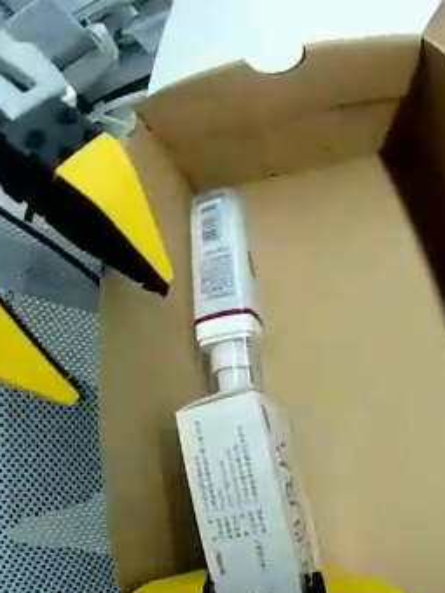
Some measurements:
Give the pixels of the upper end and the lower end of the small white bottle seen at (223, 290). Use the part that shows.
(215, 189) and (234, 391)
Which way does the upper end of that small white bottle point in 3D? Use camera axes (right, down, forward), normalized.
x=-0.09, y=-0.88, z=0.46
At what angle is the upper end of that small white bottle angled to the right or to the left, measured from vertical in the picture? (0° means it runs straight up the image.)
left by 5 degrees
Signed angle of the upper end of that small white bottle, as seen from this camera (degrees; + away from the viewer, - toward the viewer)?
31
